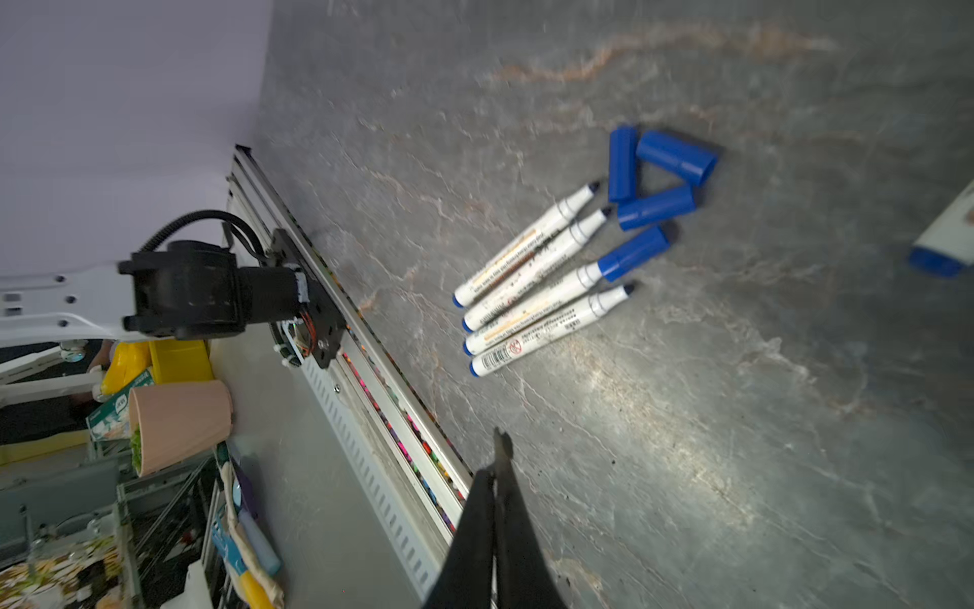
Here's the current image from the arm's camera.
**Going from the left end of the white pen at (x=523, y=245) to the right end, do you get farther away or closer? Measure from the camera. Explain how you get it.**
Ends: right (x=598, y=181); left (x=455, y=304)
Axis, left to right (right, down, forward): x=0.66, y=-0.49, z=-0.57
Result: Closer

